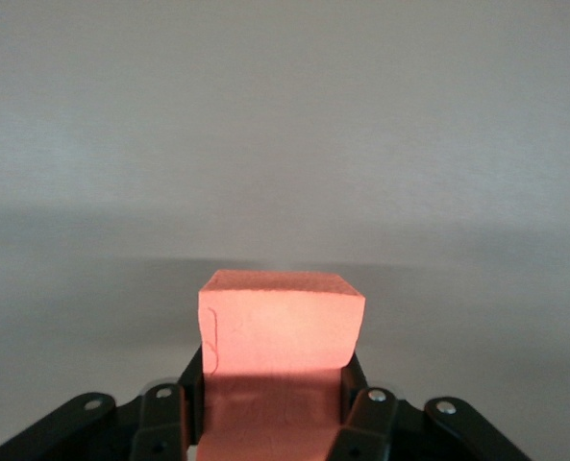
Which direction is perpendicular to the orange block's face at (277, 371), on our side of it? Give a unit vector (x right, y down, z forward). x=0.04, y=0.06, z=-1.00
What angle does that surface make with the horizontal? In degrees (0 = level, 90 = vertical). 1 degree
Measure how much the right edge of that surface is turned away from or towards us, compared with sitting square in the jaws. away from us by 5 degrees
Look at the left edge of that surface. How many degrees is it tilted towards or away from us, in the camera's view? towards us by 1 degree
